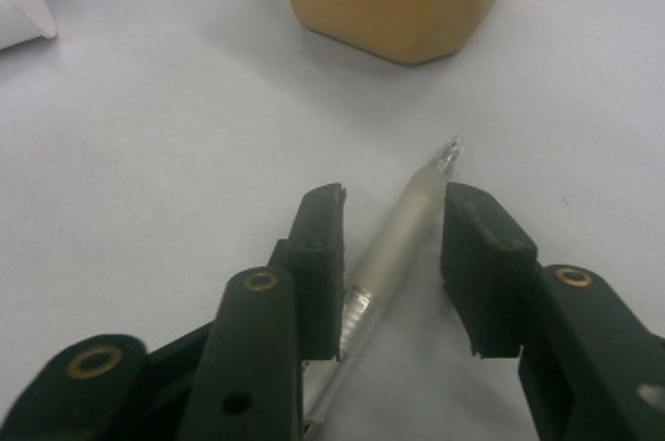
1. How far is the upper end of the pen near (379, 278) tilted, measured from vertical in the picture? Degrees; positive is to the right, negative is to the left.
28
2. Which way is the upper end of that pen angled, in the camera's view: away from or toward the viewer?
Away
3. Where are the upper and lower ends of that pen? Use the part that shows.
(456, 135) and (296, 434)
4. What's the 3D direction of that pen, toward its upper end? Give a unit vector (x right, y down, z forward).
[0.50, -0.81, 0.30]
